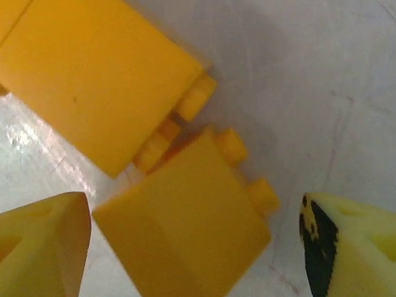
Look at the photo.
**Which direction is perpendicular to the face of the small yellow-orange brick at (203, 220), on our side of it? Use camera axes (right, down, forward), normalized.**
(0.54, -0.16, -0.82)

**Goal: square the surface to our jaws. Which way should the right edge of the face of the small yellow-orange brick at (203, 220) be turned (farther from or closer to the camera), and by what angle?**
turn it closer to the camera by 32 degrees

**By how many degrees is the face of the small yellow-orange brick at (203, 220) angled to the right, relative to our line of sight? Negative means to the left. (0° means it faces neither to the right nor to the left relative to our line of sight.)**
34

